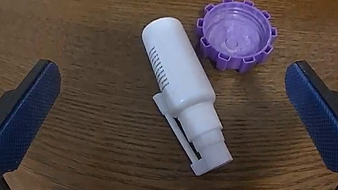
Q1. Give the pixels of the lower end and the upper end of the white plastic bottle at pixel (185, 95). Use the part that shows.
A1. (213, 170) and (159, 18)

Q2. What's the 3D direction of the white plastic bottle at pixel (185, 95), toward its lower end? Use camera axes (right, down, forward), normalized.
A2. (0.30, 0.93, -0.23)

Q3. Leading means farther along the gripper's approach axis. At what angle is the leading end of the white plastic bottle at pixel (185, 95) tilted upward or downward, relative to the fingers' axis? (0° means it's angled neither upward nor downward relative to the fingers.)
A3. 36 degrees upward

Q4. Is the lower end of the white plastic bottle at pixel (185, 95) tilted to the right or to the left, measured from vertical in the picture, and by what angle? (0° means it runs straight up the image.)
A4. 20 degrees to the right

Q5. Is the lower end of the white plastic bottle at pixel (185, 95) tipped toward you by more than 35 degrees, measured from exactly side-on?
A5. no

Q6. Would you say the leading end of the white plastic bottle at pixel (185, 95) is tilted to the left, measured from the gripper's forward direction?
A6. yes

